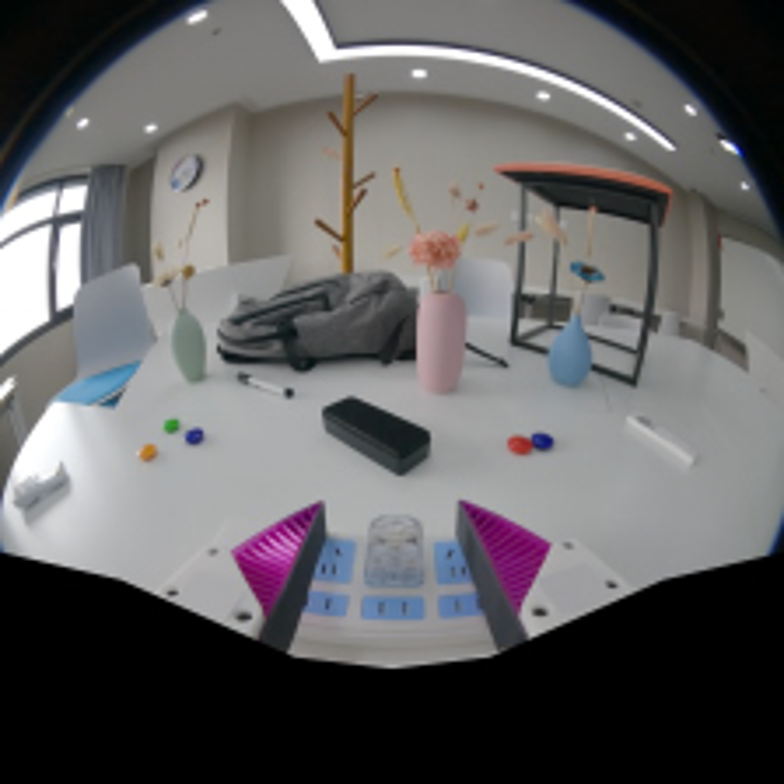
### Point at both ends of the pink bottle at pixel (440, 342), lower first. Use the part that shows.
(439, 390) and (441, 294)

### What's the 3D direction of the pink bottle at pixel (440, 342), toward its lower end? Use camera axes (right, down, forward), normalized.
[0.03, 0.92, 0.40]

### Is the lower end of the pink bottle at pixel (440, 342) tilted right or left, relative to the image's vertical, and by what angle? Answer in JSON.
{"direction": "left", "degrees": 1}

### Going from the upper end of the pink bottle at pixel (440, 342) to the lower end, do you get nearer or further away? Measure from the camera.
Further away

